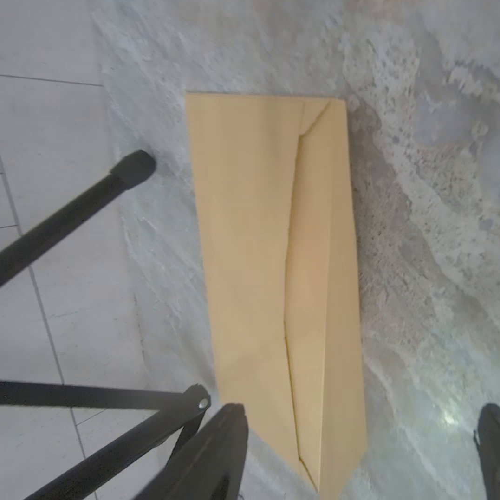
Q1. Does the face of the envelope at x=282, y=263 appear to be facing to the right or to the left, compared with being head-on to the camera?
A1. Left.

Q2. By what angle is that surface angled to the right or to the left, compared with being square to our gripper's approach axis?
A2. 37 deg left.

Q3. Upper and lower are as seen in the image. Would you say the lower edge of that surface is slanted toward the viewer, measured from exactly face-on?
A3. Nope.

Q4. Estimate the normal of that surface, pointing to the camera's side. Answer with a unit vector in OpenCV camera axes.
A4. [-0.82, 0.24, -0.52]

